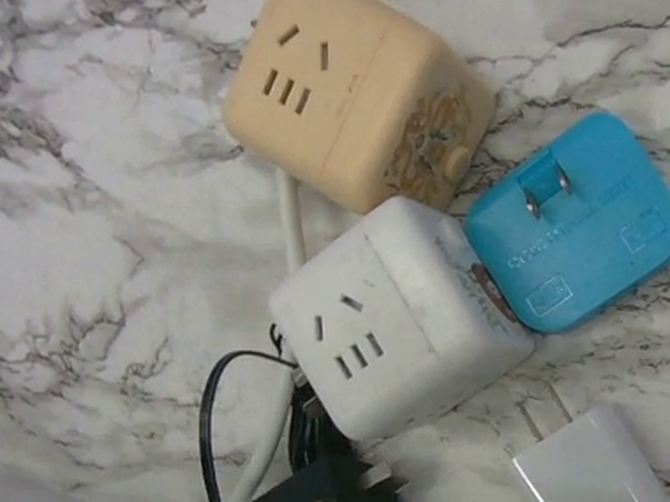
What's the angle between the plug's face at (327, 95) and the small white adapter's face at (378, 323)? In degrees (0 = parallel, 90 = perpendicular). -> 1 deg.
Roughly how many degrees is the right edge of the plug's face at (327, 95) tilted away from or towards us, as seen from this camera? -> 33 deg towards.
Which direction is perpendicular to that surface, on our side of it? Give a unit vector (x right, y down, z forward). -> (-0.53, -0.12, -0.84)
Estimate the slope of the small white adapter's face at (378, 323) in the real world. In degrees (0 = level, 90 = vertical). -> 1 deg.
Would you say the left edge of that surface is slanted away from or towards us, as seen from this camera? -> Away.
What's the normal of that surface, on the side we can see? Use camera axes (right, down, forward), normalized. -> (-0.54, -0.10, -0.84)
